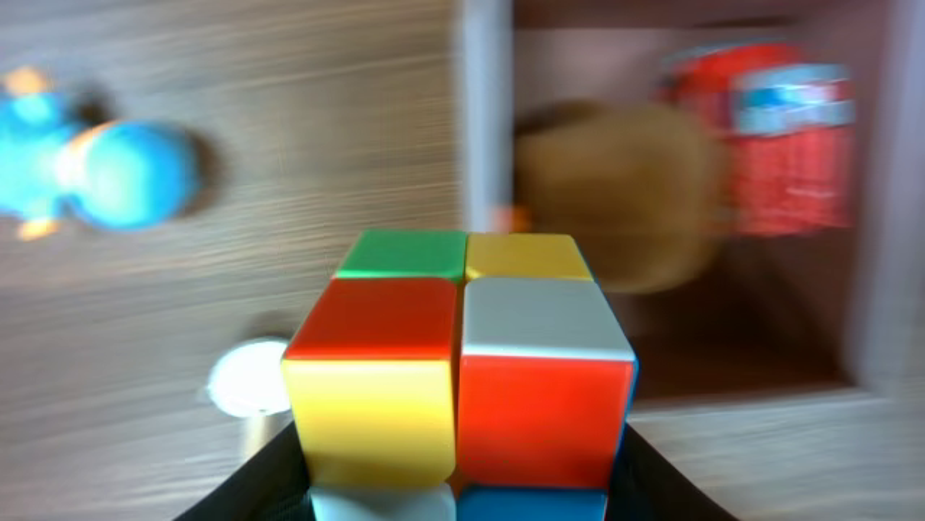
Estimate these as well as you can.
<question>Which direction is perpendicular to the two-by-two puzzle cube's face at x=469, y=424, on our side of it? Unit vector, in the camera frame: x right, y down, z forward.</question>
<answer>(0.00, 0.42, -0.91)</answer>
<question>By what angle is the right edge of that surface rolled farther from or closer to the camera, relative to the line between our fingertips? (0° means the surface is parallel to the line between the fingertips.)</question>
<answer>0 degrees</answer>
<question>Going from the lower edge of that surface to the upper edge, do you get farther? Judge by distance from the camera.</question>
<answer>no</answer>
